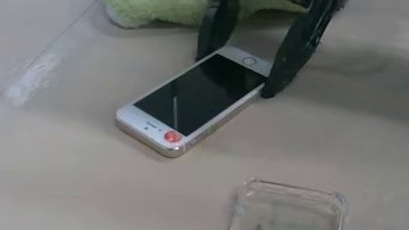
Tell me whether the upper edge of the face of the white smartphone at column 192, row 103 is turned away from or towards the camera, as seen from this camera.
Away
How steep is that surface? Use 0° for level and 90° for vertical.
2 deg
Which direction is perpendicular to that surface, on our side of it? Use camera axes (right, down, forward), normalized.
[-0.02, -0.79, -0.61]
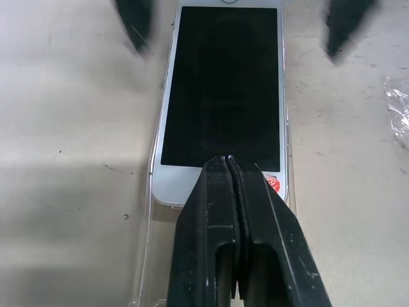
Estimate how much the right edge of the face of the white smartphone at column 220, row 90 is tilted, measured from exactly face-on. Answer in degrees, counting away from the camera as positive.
0
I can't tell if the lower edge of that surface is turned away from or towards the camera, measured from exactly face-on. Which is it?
Towards
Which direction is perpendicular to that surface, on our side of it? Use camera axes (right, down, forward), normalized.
[-0.06, -0.32, -0.95]
